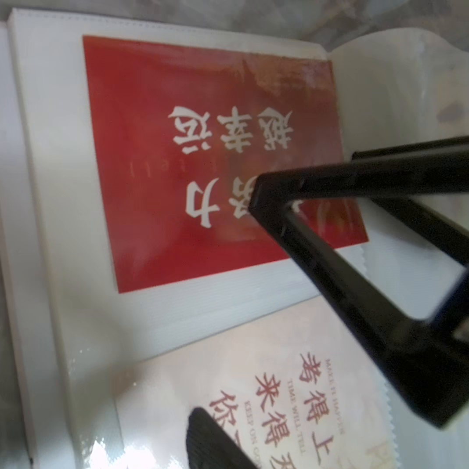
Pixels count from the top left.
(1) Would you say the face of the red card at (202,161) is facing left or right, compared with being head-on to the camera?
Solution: Right.
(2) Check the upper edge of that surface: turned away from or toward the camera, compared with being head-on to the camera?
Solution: Away from the camera.
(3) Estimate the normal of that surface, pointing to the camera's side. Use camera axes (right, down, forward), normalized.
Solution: [0.69, -0.15, -0.71]
